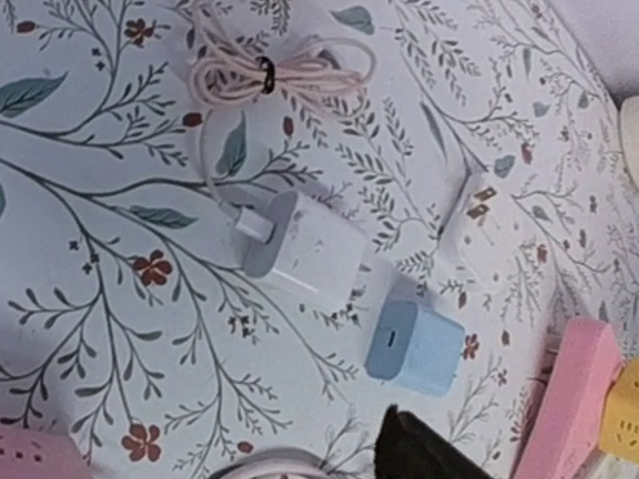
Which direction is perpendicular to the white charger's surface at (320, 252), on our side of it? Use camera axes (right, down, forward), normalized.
x=0.58, y=-0.06, z=-0.81
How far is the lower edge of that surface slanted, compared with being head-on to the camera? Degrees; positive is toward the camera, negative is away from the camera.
2
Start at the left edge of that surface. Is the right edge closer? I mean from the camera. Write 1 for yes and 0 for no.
0
